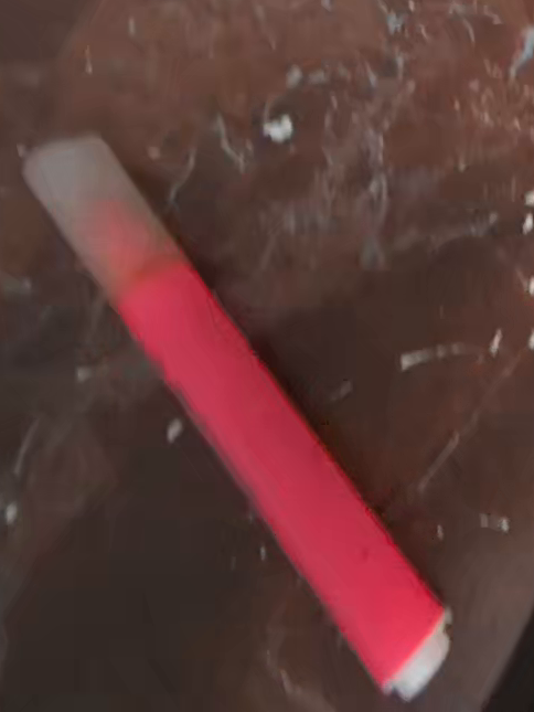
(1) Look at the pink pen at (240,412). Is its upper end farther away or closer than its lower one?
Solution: Farther away
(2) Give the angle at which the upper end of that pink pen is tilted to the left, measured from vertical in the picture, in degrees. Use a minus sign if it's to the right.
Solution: 36
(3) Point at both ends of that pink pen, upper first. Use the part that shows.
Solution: (46,143) and (432,677)
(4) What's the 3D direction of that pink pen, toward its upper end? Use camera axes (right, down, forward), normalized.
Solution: x=-0.60, y=-0.78, z=0.17
